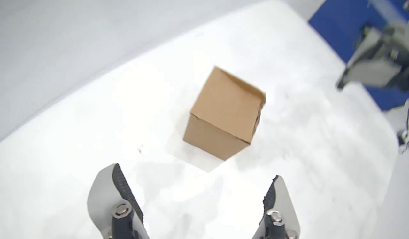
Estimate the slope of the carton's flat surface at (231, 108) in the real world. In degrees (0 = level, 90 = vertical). 3°
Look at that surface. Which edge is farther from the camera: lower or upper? the upper edge
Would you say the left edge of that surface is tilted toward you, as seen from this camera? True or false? true
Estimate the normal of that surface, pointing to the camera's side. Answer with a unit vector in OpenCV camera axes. (0.29, -0.53, -0.80)
